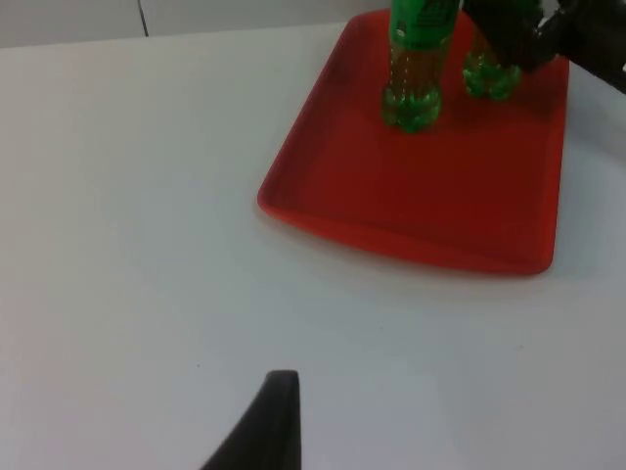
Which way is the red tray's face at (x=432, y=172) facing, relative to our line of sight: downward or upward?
Upward.
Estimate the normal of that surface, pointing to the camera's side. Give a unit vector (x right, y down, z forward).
x=0.00, y=-0.65, z=-0.76
